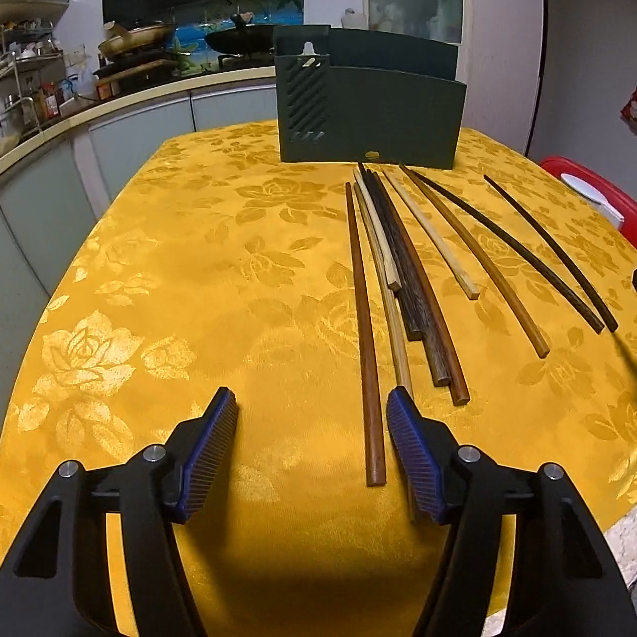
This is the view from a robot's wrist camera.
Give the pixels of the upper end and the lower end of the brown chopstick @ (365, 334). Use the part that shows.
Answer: (346, 182) and (376, 486)
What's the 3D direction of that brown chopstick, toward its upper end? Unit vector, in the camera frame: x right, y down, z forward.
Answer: [0.02, -0.74, 0.68]
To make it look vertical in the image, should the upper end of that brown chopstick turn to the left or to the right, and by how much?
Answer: Turn it 6° to the right
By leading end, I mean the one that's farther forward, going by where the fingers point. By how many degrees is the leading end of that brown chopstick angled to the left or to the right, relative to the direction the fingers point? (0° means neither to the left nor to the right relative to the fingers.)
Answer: 3° to the right
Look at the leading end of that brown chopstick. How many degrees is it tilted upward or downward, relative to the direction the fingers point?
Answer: 32° upward
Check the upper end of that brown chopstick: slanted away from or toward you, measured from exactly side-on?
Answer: Away from me
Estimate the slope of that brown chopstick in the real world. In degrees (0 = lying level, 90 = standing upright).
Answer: 1°
